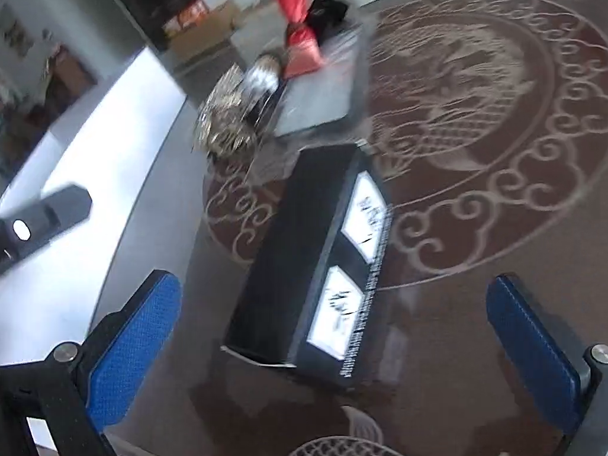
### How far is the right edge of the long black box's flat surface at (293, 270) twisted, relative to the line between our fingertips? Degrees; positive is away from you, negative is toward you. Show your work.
Normal (right, down, forward): [-0.47, -0.54, -0.70]
Line between the fingertips: [1.00, 0.01, -0.07]
Result: -25

